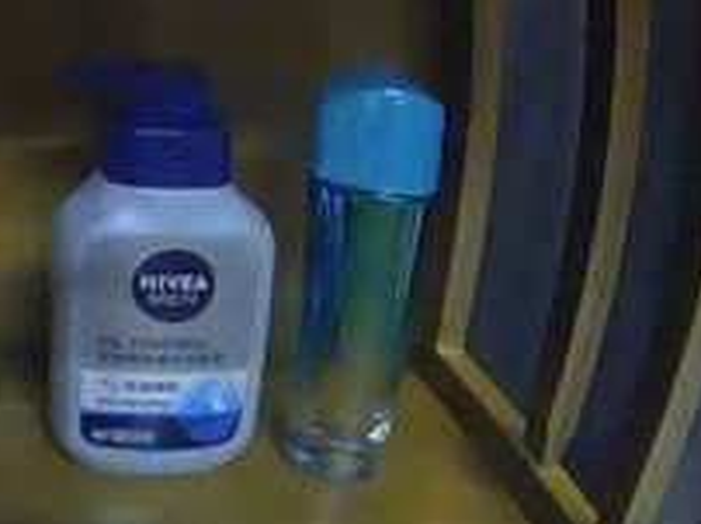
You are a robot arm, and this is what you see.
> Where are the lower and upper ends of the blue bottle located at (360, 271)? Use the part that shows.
(317, 475) and (382, 67)
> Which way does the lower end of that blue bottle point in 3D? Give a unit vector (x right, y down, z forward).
[-0.17, 0.91, 0.38]
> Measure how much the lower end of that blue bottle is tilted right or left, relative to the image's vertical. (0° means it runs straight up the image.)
9 degrees left
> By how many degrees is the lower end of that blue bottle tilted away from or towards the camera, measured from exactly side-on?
24 degrees away
